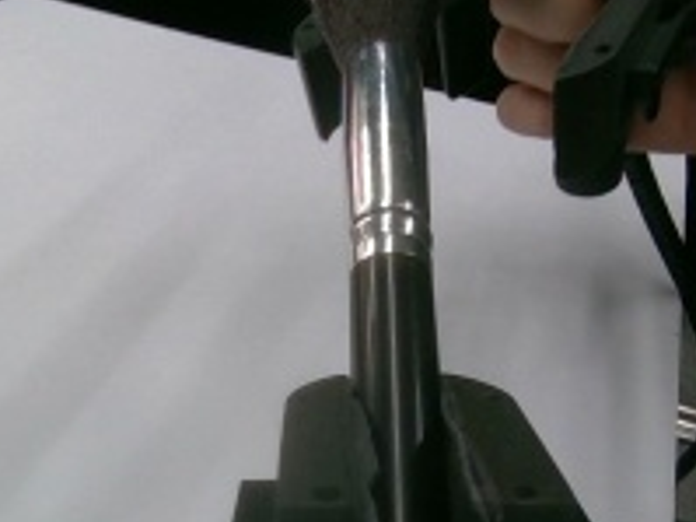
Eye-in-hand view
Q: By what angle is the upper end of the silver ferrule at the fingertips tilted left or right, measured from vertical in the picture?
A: Left by 4°.
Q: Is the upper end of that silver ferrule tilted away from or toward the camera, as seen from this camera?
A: Away.
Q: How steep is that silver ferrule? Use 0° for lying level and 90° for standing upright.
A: 20°.
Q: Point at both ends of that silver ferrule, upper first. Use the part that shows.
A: (x=379, y=43) and (x=396, y=259)
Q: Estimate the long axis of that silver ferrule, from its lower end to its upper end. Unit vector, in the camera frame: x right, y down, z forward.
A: x=-0.04, y=-0.80, z=0.60
